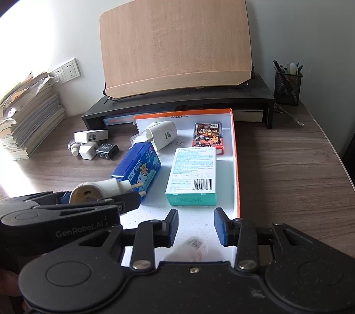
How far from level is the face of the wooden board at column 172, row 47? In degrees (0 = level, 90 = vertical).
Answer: 74 degrees
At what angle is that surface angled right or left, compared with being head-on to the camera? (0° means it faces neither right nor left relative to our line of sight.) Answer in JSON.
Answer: {"direction": "left", "degrees": 17}
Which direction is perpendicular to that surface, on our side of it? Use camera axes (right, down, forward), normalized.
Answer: (-0.25, 0.45, -0.86)
